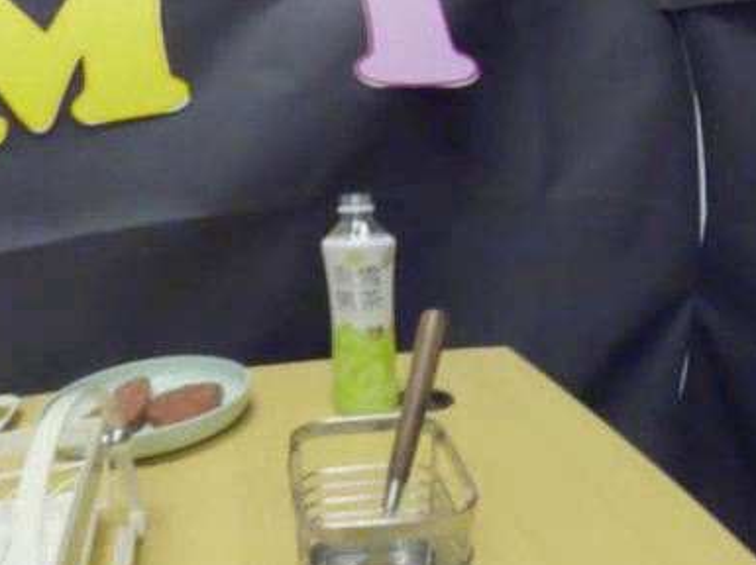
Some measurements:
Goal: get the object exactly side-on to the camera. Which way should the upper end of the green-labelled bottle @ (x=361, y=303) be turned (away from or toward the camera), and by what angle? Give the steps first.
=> Ends: upper (x=356, y=193); lower (x=365, y=414)
Axis, lower to upper (right, down, forward): x=-0.02, y=-0.99, z=-0.12
Result: turn it 10° away from the camera
